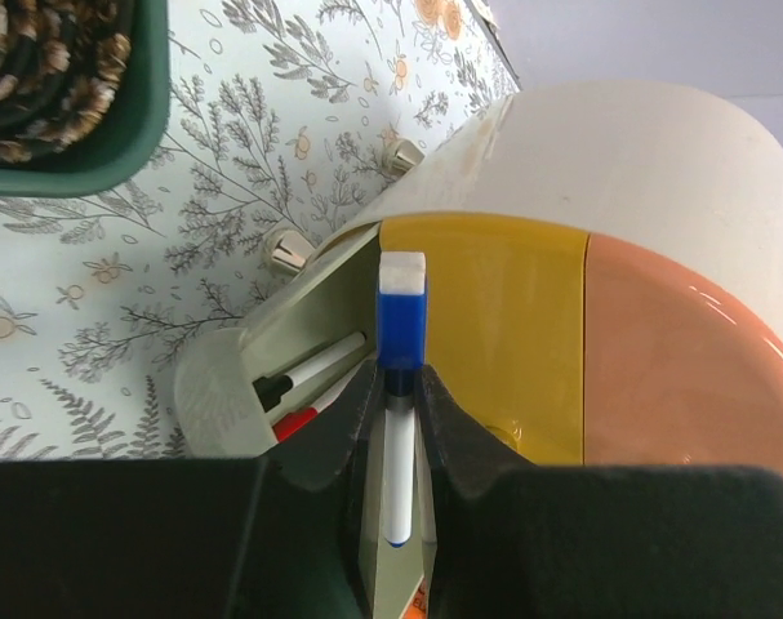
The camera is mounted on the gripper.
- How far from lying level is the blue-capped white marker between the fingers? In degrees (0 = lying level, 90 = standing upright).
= 8°
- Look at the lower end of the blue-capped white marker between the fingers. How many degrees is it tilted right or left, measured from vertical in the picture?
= 0°
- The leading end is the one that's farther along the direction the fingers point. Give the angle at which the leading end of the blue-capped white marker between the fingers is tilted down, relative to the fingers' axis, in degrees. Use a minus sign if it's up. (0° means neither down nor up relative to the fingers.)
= -72
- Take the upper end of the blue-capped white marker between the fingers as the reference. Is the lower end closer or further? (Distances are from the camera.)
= Further
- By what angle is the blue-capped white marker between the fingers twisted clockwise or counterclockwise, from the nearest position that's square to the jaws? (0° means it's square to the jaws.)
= 0°
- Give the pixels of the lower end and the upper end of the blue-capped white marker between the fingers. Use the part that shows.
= column 398, row 547 and column 399, row 251
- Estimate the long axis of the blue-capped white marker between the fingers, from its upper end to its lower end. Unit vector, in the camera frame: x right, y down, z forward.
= [0.00, 0.85, 0.53]
